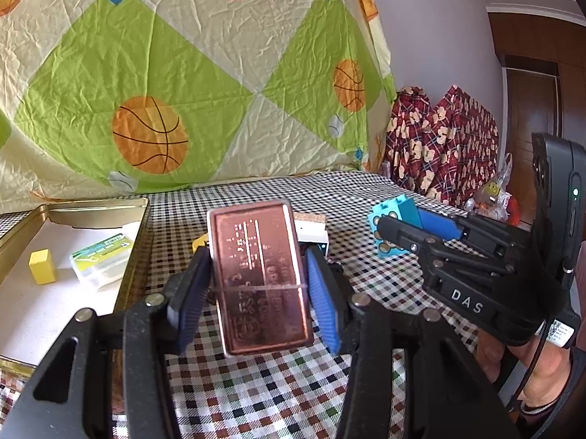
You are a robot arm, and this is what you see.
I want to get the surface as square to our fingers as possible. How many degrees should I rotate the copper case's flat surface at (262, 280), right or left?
Turn it 1° right.
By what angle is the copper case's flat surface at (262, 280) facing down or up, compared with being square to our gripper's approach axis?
37° up.
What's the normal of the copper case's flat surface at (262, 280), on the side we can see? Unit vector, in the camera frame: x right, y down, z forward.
x=0.13, y=-0.26, z=-0.96
